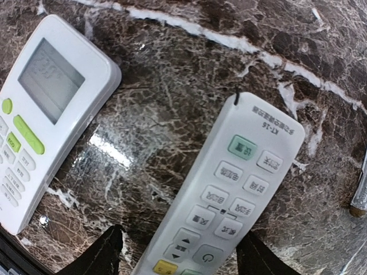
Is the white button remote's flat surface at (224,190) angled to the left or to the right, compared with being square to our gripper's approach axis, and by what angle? to the left by 3°
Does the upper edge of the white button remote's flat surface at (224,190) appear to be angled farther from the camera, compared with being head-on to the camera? no
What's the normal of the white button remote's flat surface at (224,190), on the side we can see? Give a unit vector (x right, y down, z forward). x=-0.02, y=0.15, z=-0.99
